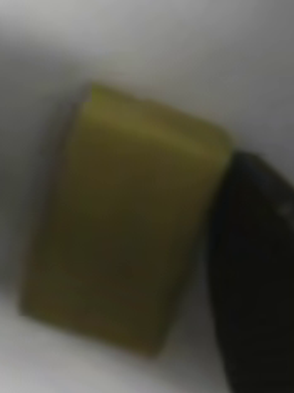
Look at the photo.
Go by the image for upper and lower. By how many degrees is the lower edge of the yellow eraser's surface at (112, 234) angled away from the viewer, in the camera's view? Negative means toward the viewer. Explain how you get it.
Normal (right, down, forward): [-0.02, 0.43, -0.90]
Result: 28

